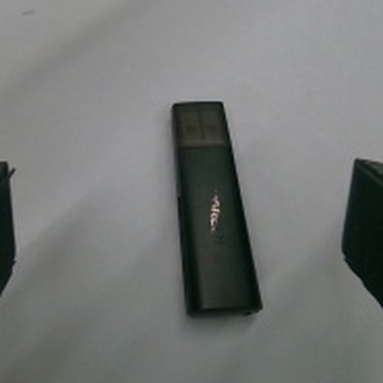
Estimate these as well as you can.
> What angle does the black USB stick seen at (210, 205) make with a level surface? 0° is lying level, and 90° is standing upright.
1 degree.
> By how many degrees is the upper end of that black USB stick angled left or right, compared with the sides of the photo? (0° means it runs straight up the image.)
Left by 8 degrees.
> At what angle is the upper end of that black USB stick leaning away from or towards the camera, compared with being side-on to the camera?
Away from the camera by 22 degrees.
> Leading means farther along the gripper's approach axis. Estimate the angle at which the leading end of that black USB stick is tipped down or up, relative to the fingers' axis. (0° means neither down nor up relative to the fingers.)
Up by 45 degrees.
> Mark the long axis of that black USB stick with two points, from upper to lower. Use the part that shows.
(196, 101) and (224, 315)
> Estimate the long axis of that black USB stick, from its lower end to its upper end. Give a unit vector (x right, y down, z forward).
x=-0.10, y=-0.92, z=0.38
